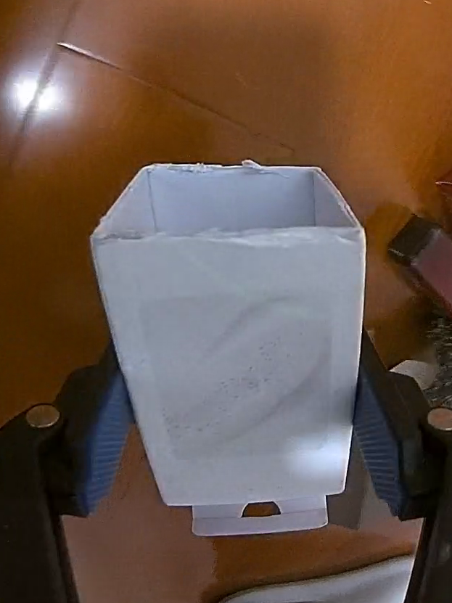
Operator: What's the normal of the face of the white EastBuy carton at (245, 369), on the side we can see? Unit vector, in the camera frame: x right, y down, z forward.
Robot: x=0.00, y=0.50, z=-0.87
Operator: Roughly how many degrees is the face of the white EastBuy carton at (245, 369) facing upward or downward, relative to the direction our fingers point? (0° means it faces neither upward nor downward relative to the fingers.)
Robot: down by 4 degrees
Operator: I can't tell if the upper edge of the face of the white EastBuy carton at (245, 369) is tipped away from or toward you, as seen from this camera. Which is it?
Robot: toward
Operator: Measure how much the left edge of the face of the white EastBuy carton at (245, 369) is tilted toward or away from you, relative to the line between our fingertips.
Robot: 0 degrees
